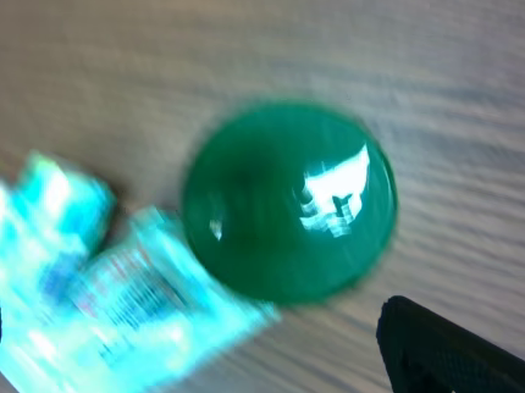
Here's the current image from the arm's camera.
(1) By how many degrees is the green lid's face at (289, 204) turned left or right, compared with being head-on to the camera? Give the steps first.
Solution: Normal (right, down, forward): [0.00, -0.03, -1.00]
Result: 4 deg right.
